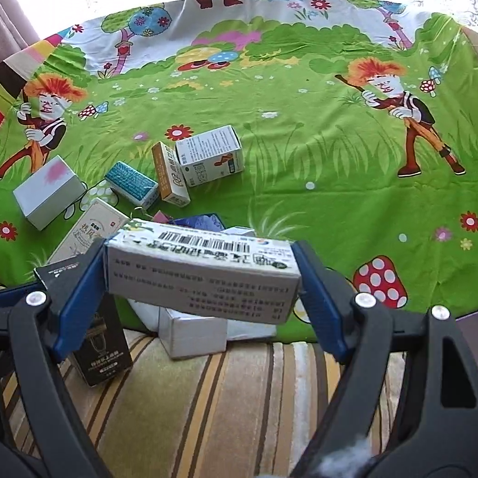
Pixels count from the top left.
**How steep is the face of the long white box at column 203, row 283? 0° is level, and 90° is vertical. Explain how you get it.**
Normal (right, down, forward): (-0.04, 0.40, -0.92)
Up: (-0.09, -0.40, -0.91)
Result: 47°.

